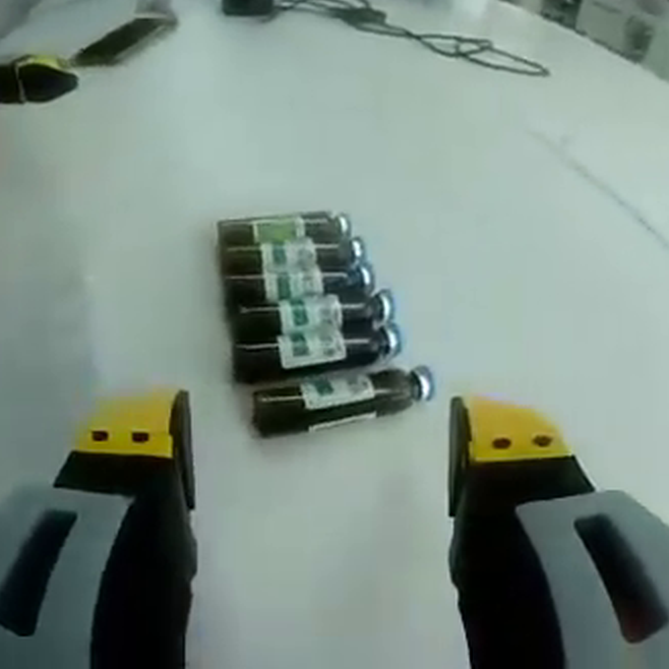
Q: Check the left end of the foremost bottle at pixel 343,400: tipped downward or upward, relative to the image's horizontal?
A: Down.
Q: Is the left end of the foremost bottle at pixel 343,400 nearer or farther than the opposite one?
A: Nearer.
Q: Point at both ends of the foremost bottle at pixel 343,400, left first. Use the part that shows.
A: 252,415 and 433,379
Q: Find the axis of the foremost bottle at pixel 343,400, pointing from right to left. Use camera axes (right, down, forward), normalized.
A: (-0.96, 0.16, -0.22)
